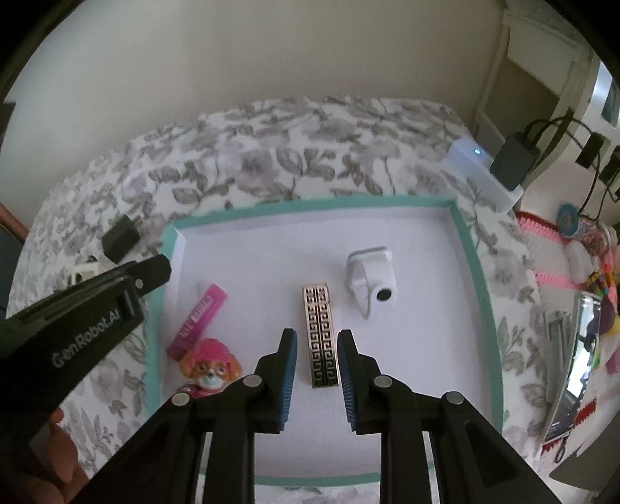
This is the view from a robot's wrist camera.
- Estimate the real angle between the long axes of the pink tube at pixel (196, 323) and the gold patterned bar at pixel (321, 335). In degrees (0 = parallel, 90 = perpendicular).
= 40°.
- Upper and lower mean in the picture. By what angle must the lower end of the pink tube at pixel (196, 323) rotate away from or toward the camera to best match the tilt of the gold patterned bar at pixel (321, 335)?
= Turn it 21° toward the camera.
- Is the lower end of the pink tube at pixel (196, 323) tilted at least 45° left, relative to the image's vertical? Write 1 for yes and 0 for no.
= 0
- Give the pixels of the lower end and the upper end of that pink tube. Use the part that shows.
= (172, 358) and (221, 289)
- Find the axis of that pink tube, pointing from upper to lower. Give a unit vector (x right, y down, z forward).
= (-0.56, 0.76, -0.33)
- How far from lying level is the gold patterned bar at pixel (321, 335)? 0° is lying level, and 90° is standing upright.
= 2°.
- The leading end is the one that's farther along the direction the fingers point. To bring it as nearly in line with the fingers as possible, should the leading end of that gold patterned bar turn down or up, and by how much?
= Turn it 53° down.
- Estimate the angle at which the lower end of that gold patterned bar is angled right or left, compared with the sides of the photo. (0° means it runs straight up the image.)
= 6° right.
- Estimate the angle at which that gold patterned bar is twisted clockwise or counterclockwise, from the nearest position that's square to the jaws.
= 8° counterclockwise.
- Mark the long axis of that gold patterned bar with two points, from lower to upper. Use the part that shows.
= (327, 386) and (315, 284)
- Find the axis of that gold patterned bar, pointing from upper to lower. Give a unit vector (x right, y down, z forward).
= (0.10, 0.89, -0.45)
